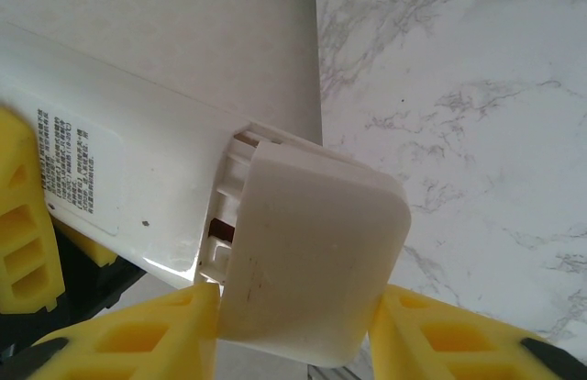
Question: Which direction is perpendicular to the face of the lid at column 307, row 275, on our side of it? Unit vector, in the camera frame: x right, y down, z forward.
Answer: [-0.11, 0.38, -0.92]

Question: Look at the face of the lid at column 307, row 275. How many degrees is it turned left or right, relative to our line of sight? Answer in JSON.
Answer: {"direction": "left", "degrees": 6}

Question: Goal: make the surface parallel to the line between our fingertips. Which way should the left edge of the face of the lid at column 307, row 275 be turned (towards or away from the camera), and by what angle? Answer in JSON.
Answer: {"turn": "towards", "degrees": 6}

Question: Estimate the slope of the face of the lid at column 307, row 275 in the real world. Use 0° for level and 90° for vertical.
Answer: 63 degrees.

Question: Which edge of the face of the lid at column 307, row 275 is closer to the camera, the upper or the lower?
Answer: The upper edge.

